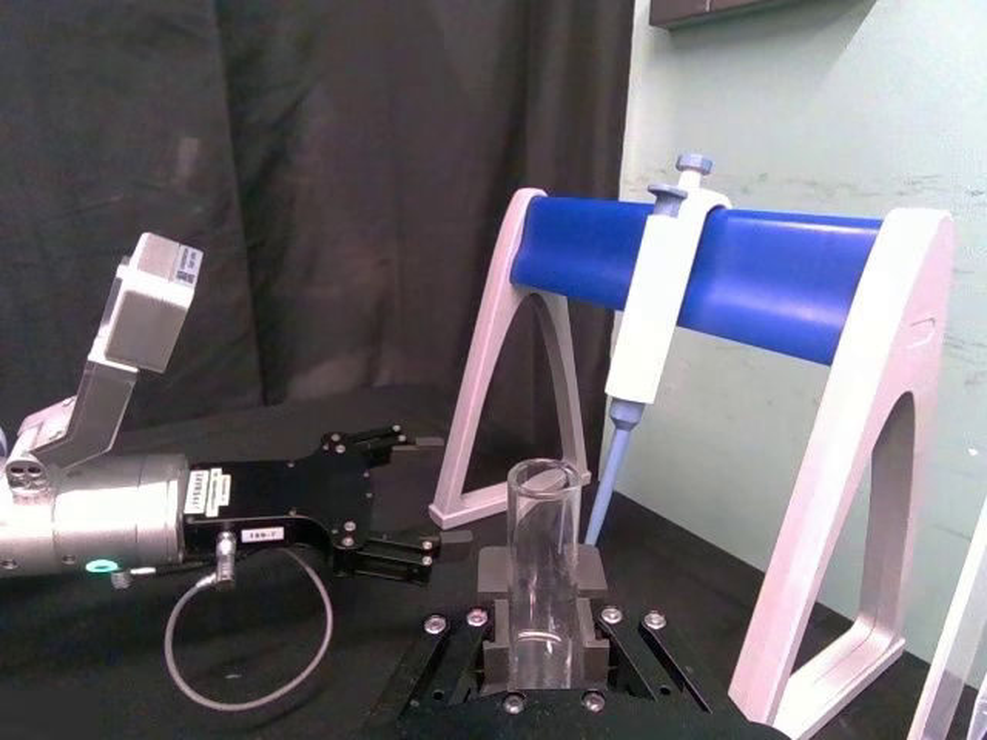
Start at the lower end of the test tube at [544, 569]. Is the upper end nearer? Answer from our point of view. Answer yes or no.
yes

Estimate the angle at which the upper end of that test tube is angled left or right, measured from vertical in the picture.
1 degree right

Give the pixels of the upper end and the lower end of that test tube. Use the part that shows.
[546, 460] and [542, 691]

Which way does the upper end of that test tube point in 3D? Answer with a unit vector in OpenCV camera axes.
[0.00, -0.98, -0.20]

